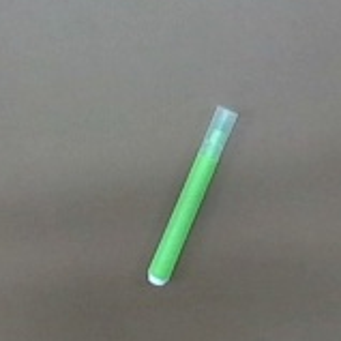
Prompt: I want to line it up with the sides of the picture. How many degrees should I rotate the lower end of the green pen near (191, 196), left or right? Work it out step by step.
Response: Ends: lower (154, 284); upper (228, 109)
Result: turn it right by 23 degrees

